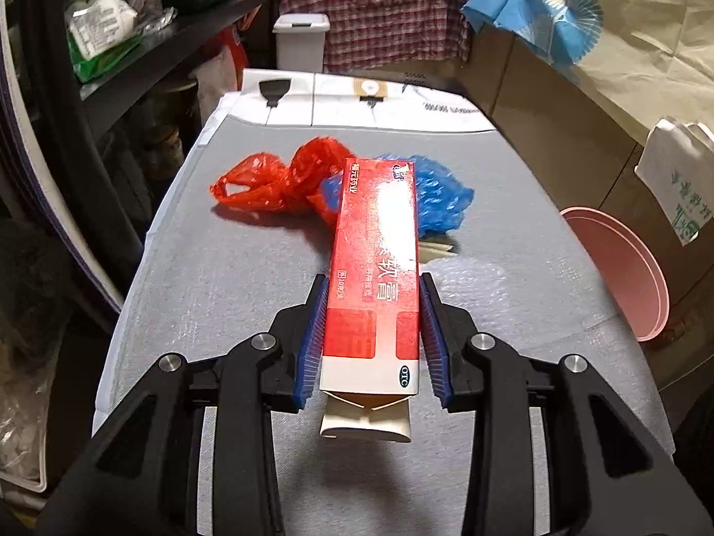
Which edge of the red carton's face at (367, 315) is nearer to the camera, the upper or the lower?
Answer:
the lower edge
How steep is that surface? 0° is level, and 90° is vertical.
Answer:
10 degrees
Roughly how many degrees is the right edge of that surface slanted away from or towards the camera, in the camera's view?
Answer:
1 degree towards the camera
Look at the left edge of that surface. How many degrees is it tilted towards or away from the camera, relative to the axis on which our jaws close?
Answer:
1 degree away from the camera
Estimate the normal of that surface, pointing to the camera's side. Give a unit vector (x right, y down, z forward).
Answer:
[-0.05, -0.49, -0.87]
